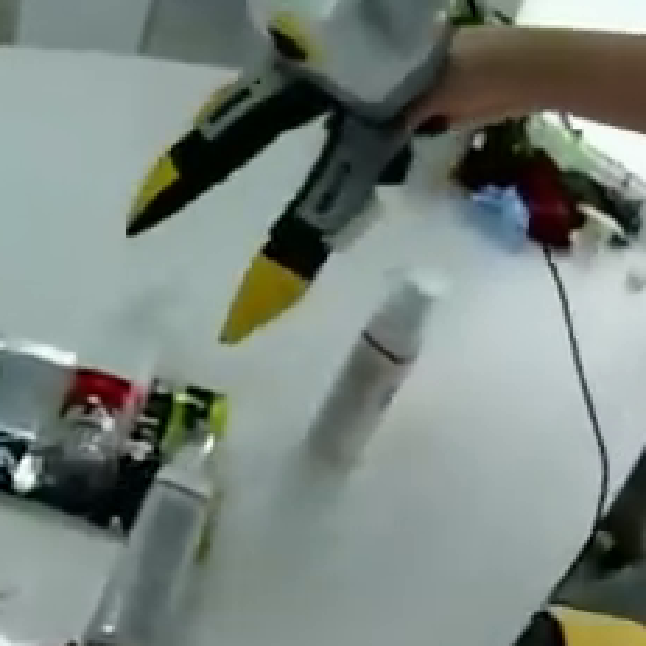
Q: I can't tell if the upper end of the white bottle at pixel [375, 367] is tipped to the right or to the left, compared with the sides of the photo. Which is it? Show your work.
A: Ends: upper [423, 277]; lower [323, 457]
Result: to the right
